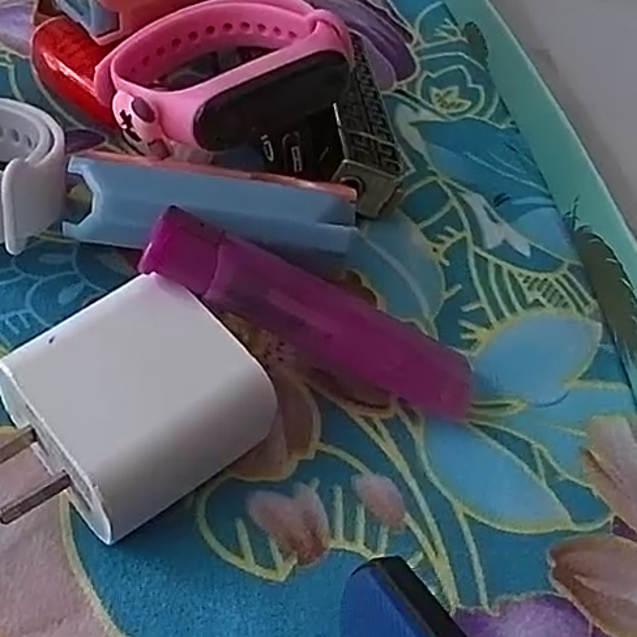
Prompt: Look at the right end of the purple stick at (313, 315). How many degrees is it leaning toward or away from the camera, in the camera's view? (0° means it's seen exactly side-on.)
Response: Away by 19 degrees

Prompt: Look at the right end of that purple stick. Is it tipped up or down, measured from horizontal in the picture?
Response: Down

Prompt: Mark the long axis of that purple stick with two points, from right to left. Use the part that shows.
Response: (470, 408) and (151, 228)

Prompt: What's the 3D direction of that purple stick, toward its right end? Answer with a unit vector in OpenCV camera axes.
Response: [0.83, 0.46, 0.32]

